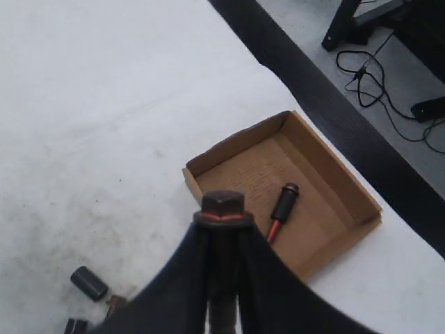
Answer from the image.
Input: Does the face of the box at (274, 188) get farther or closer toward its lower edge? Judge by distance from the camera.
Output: Closer.
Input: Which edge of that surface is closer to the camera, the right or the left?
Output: Left.
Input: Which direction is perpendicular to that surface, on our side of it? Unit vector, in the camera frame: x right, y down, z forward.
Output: x=0.08, y=-0.39, z=-0.92
